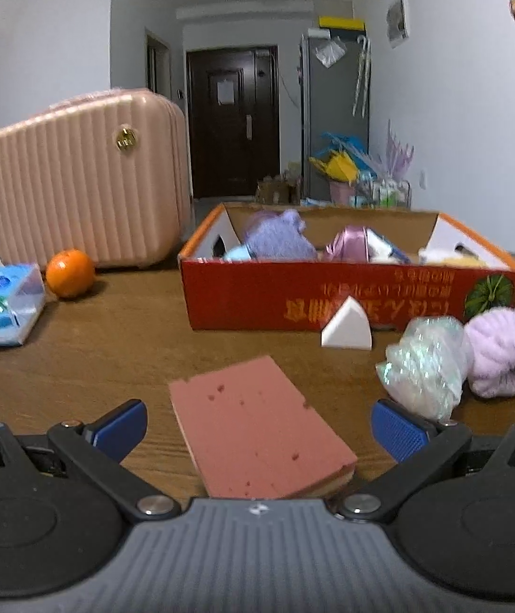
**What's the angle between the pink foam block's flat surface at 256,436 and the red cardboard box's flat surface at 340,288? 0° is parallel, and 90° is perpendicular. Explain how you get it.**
Normal (right, down, forward): (-0.05, -0.89, -0.44)
Other normal: (-0.06, 0.51, -0.86)
Result: 86°

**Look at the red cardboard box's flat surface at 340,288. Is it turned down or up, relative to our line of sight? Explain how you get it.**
Normal (right, down, forward): (-0.06, 0.51, -0.86)
Result: down

